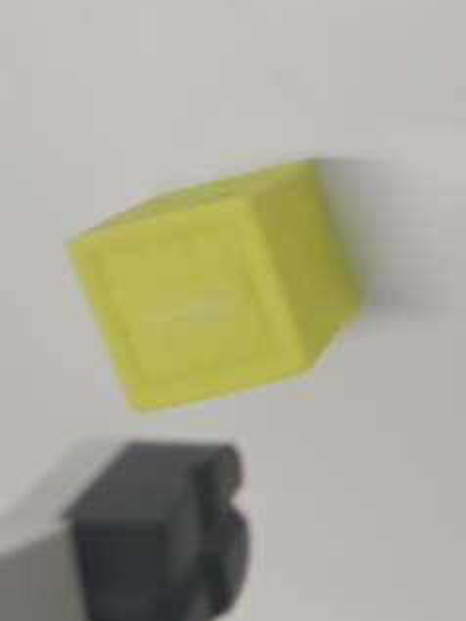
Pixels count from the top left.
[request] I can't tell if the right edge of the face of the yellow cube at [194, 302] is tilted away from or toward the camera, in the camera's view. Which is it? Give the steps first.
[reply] Normal (right, down, forward): x=-0.40, y=0.28, z=-0.88
Result: toward
